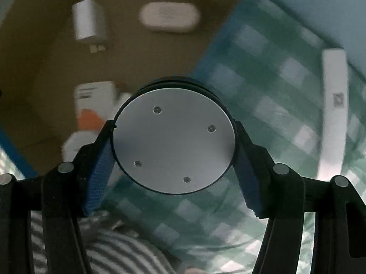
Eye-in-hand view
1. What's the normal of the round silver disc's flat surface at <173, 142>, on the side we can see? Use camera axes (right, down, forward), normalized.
[-0.05, 0.35, -0.94]
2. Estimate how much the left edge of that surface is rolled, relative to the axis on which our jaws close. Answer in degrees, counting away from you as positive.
5
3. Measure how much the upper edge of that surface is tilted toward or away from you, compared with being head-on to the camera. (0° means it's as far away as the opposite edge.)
22 deg toward
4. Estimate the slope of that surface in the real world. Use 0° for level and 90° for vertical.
8 deg
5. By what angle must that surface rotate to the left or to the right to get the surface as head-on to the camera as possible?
turn it 5 deg right
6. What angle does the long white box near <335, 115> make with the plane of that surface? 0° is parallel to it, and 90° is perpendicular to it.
6 deg
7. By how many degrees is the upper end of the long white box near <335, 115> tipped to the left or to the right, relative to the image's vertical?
3 deg right
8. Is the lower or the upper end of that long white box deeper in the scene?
lower
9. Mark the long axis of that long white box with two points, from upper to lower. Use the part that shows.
<333, 48> and <327, 181>
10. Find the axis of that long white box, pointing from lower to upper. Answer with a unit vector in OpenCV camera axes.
[-0.02, -0.97, -0.25]
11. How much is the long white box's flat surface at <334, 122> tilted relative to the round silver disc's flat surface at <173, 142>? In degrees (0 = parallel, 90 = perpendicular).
7 deg
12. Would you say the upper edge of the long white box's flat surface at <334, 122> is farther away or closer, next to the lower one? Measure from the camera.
closer
